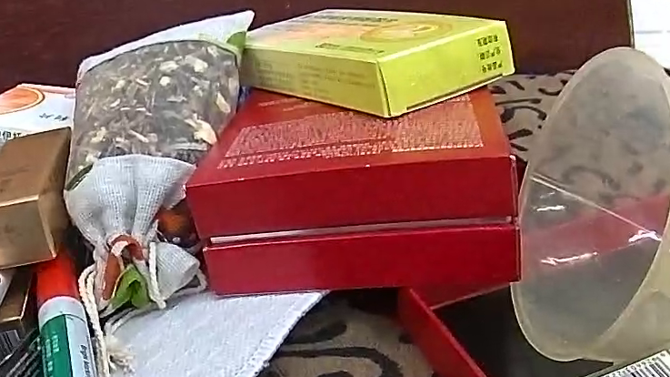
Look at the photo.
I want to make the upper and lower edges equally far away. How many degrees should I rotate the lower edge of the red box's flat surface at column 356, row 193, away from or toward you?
turn it toward me by 23°
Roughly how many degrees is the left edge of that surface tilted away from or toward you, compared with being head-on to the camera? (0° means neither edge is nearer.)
away from me by 4°
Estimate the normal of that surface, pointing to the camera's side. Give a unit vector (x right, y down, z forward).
[-0.09, 0.38, -0.92]
